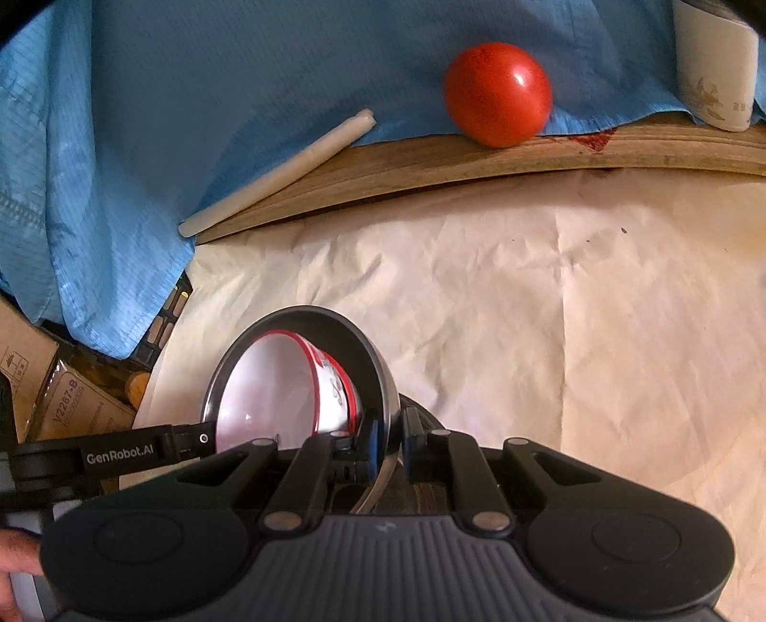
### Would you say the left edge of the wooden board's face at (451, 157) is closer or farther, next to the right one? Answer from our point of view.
Farther

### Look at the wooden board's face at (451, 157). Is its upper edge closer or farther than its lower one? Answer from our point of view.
Farther

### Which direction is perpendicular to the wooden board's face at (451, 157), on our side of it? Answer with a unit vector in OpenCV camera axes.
x=-0.45, y=-0.39, z=-0.80

